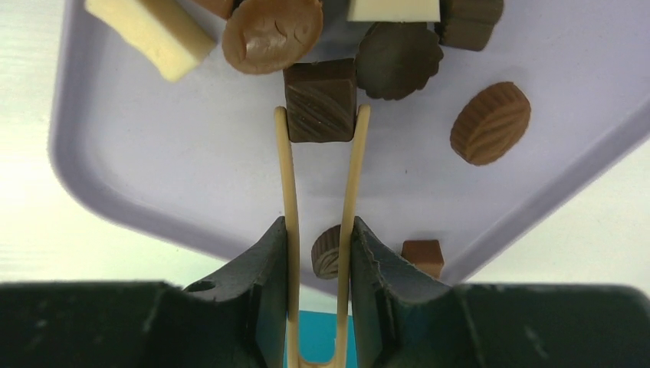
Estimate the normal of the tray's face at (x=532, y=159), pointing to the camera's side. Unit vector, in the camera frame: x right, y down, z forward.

[0.03, 0.59, -0.81]

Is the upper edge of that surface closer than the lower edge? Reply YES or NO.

YES

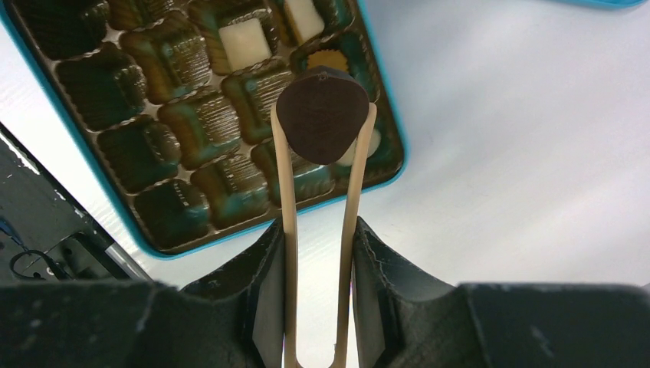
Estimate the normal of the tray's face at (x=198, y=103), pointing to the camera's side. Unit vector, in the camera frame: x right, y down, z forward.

[0.25, 0.36, -0.90]

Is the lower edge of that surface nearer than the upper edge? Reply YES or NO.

NO

